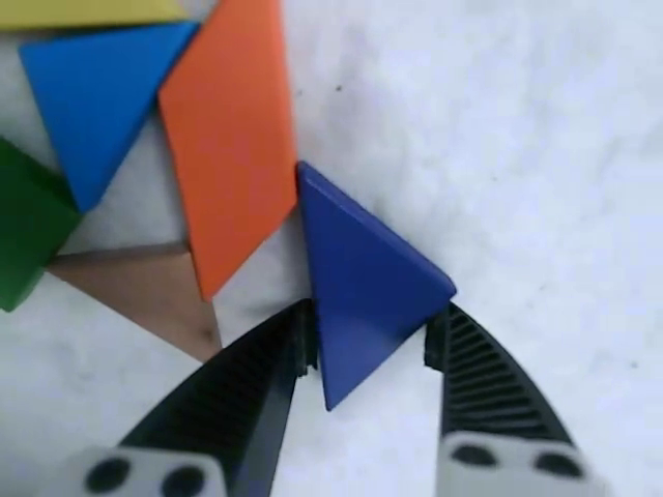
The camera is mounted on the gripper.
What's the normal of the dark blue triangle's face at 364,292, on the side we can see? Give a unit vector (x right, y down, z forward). x=0.02, y=0.48, z=-0.88
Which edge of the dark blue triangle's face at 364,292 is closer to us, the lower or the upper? upper
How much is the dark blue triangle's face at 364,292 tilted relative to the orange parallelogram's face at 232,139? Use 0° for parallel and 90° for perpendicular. 4 degrees
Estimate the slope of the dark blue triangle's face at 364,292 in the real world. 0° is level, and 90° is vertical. 6 degrees
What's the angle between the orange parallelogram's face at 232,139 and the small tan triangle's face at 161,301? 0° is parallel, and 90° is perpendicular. 3 degrees
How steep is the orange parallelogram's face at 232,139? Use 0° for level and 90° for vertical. 3 degrees
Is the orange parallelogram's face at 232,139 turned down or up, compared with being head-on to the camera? down
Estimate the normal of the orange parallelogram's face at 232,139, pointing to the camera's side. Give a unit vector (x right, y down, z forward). x=-0.05, y=0.45, z=-0.89
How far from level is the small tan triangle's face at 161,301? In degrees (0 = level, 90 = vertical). 4 degrees
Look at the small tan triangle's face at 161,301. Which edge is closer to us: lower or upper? upper
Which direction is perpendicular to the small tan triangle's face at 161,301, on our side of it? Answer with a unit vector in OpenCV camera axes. x=0.00, y=0.45, z=-0.89
